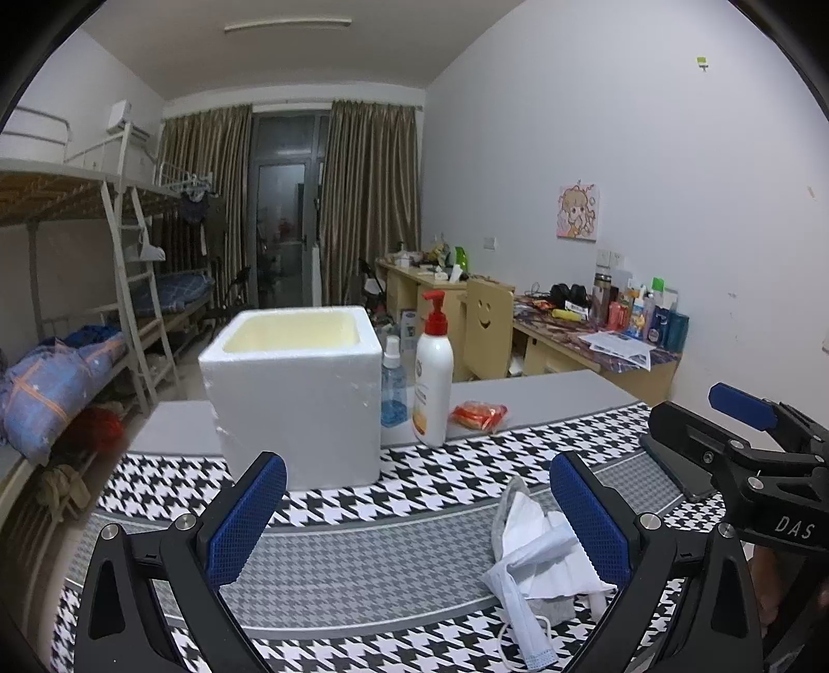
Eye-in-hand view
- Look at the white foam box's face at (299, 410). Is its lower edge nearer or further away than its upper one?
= further away
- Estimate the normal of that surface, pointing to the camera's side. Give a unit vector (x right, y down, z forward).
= x=0.25, y=0.32, z=-0.91
